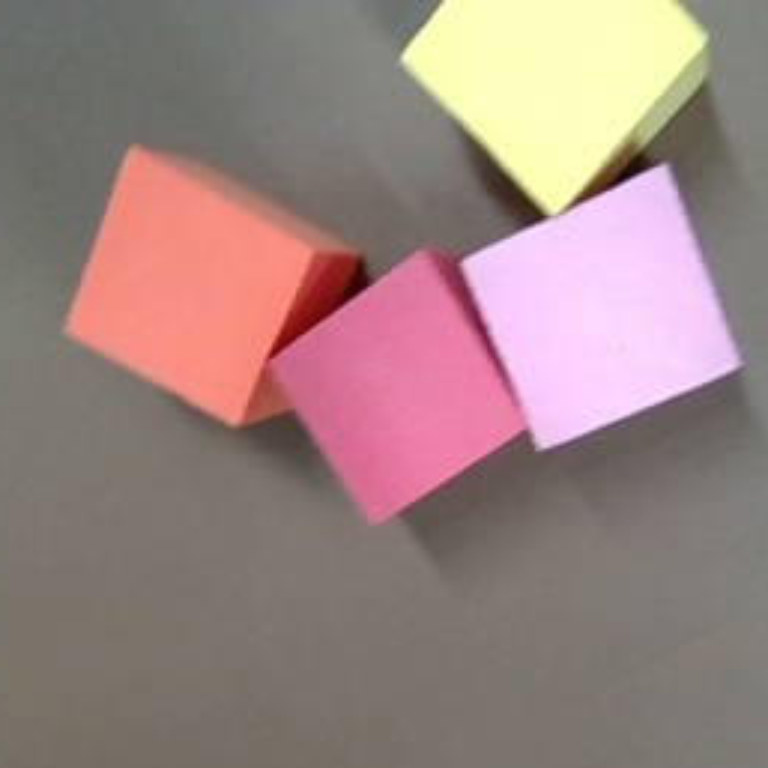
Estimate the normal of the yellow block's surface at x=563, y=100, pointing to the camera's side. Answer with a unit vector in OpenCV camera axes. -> [-0.24, 0.08, -0.97]
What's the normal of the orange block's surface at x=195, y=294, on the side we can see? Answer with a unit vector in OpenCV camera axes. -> [-0.22, 0.07, -0.97]
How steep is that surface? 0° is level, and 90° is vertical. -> 1°
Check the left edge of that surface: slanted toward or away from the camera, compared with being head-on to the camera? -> Away
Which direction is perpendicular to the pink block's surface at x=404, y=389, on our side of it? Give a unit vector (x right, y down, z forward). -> [-0.23, 0.08, -0.97]
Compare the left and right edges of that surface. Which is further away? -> Left
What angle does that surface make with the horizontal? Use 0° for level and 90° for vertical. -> 1°
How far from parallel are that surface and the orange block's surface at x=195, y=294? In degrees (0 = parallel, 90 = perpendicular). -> 1°
